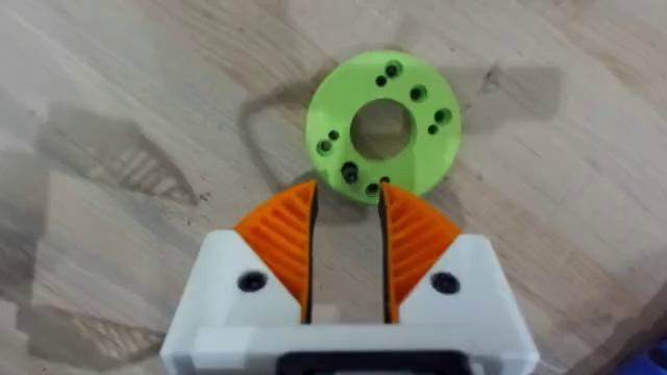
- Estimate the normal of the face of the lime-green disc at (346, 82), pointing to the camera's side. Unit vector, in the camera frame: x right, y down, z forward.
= x=-0.07, y=0.25, z=-0.97
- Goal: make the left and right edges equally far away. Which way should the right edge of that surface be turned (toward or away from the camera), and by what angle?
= turn it 2° away from the camera
